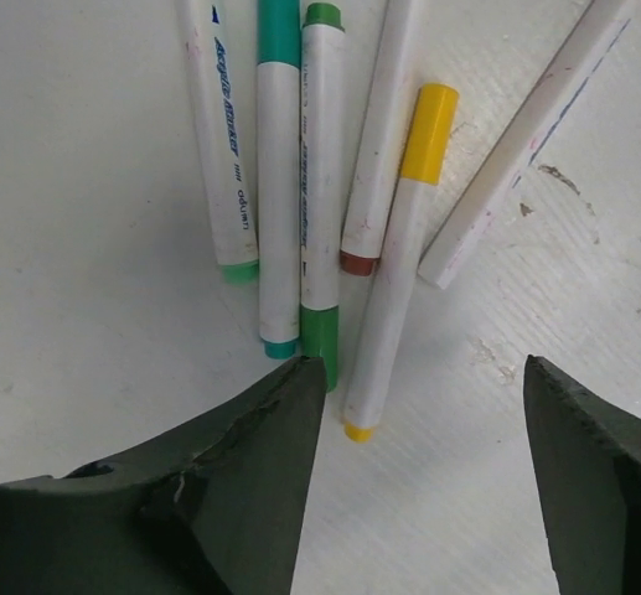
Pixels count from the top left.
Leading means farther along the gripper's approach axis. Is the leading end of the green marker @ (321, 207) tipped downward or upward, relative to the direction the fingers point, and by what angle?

Up by 54 degrees.

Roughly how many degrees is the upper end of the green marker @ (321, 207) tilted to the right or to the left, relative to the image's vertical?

Right by 1 degree.

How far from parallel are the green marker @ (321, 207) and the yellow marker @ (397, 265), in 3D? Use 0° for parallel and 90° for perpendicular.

11 degrees.

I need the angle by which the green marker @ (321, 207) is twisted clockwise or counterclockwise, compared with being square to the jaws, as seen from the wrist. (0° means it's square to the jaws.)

CW by 4 degrees.

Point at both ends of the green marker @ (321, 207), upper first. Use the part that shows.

(324, 3) and (319, 391)

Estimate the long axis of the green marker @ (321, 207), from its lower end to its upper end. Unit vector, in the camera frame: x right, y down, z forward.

[0.01, -0.97, -0.25]

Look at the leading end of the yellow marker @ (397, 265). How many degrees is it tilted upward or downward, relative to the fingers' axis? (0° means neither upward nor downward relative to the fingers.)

Up by 55 degrees.

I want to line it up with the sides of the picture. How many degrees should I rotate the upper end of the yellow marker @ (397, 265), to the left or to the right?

Turn it left by 14 degrees.

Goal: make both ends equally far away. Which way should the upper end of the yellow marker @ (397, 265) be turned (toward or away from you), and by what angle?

Turn it away from me by 13 degrees.

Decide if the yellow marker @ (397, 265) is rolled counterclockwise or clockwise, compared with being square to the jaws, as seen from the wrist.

CW.

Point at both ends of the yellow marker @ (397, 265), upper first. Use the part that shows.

(441, 84) and (355, 441)

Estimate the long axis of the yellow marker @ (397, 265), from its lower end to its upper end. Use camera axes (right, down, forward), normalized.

[0.19, -0.94, -0.29]

